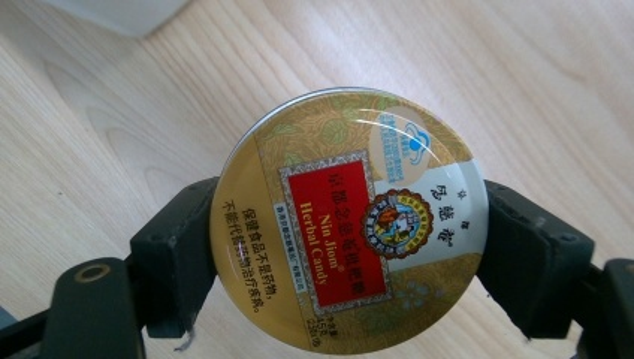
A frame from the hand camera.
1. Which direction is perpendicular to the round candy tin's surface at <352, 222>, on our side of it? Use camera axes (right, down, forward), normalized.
[0.05, 0.23, -0.97]
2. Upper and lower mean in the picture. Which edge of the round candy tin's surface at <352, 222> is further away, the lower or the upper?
lower
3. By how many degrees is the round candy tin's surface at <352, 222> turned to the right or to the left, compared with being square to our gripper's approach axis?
3° right
